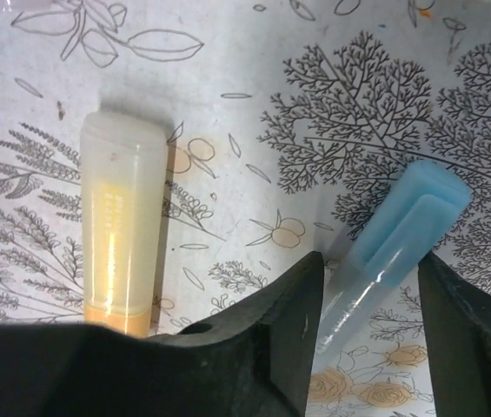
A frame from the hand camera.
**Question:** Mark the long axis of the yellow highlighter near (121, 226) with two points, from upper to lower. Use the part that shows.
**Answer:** (126, 114) and (115, 340)

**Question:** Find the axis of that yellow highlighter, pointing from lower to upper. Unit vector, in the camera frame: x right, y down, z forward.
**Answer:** (0.19, -0.79, -0.58)

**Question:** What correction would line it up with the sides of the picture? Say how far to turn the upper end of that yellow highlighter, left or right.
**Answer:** turn it left by 3°

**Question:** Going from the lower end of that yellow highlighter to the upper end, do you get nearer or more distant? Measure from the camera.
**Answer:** nearer

